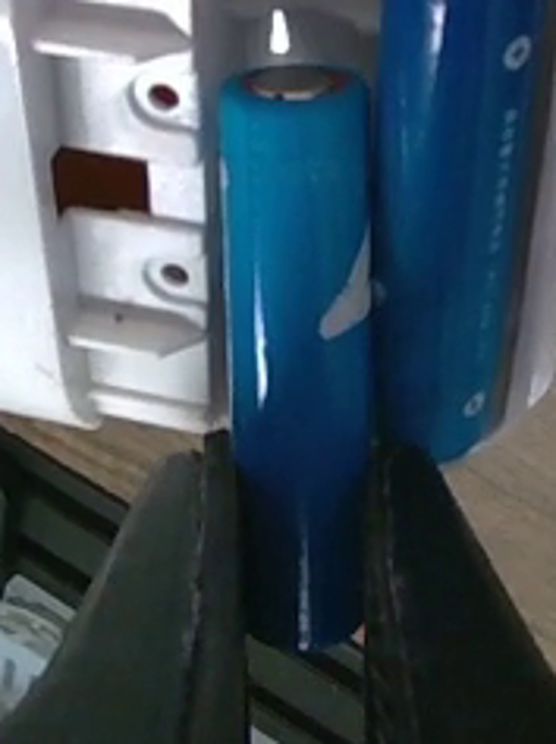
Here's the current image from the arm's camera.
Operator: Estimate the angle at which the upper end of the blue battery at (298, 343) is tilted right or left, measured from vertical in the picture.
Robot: Left by 1 deg.
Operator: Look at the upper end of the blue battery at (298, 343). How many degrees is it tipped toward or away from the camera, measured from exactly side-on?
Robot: Toward by 31 deg.
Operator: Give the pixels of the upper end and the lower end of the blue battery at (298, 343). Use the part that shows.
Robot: (294, 64) and (303, 648)
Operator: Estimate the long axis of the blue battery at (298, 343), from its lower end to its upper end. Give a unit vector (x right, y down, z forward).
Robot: [-0.02, -0.86, -0.51]
